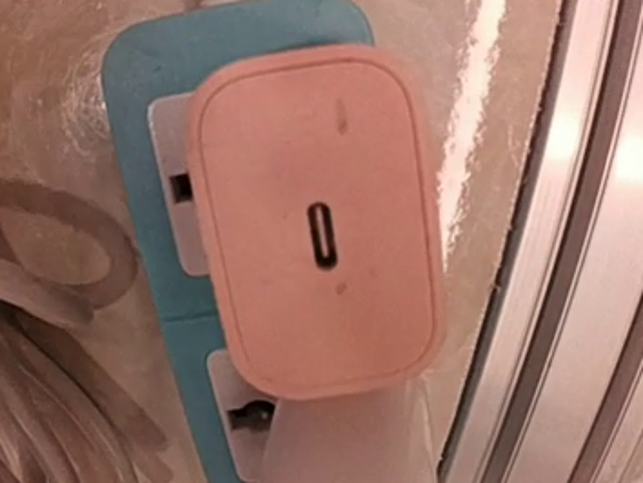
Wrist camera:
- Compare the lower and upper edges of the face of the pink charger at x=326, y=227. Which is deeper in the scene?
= The lower edge.
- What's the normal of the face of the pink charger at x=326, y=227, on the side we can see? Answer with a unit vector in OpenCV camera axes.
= (0.01, 0.21, -0.98)
